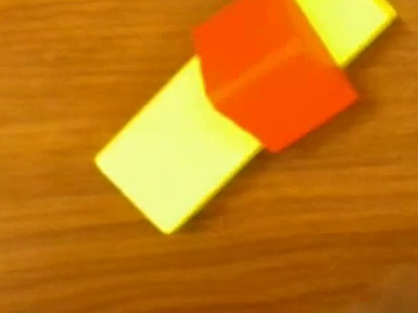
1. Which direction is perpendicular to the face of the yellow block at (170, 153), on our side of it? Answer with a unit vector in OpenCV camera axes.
x=-0.33, y=0.21, z=-0.92
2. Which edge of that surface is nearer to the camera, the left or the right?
Right
